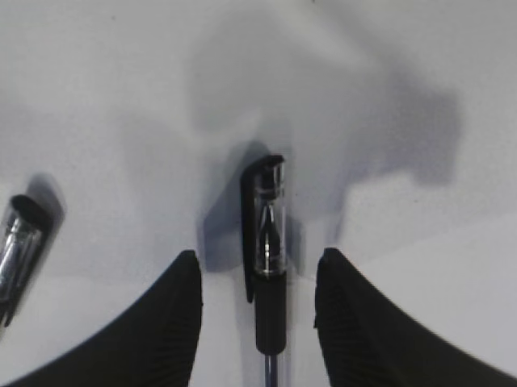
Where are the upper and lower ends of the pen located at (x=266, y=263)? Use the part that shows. (x=260, y=155) and (x=273, y=386)
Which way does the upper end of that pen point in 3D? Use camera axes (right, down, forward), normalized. x=-0.05, y=-0.93, z=-0.36
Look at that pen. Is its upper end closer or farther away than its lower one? closer
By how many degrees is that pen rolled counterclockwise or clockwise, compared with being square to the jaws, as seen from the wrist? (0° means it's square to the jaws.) 3° CCW
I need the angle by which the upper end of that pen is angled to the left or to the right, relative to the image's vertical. 3° left
